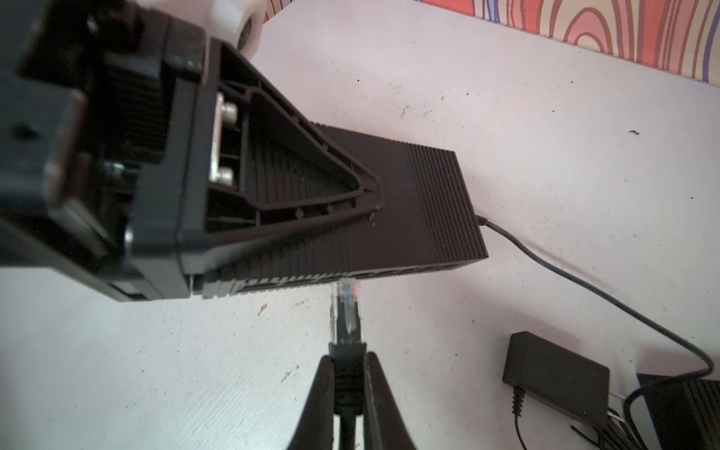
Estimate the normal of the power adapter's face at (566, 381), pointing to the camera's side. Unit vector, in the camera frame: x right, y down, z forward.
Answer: [-0.06, -0.42, -0.90]
